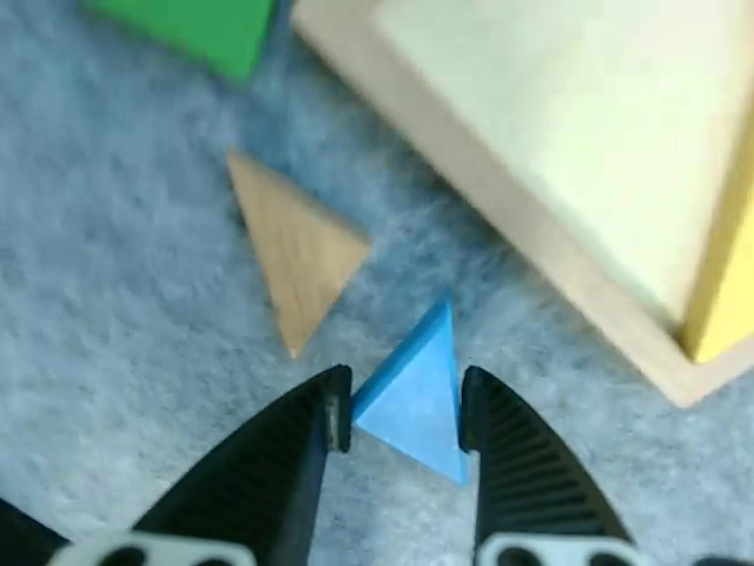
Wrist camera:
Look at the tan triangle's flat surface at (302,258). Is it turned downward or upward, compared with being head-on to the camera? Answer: down
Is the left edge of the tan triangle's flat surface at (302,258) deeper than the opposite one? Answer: yep
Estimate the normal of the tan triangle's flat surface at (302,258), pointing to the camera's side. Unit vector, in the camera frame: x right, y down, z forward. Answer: [-0.11, 0.44, -0.89]
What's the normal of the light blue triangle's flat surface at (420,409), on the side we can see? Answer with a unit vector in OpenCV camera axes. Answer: [0.00, 0.26, -0.97]
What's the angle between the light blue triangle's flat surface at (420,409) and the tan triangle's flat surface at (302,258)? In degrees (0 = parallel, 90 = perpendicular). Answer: 13°
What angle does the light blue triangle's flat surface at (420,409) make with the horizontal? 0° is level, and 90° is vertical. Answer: 14°
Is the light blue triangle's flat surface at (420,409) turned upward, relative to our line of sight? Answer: nope
